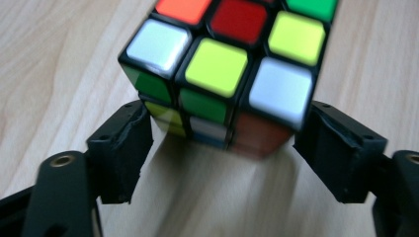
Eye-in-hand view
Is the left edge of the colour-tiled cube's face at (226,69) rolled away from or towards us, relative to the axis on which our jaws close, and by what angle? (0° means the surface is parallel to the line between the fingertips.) Towards by 1°.
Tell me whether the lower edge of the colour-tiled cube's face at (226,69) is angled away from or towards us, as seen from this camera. Towards.
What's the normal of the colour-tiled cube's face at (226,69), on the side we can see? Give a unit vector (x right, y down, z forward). x=0.01, y=-0.25, z=-0.97
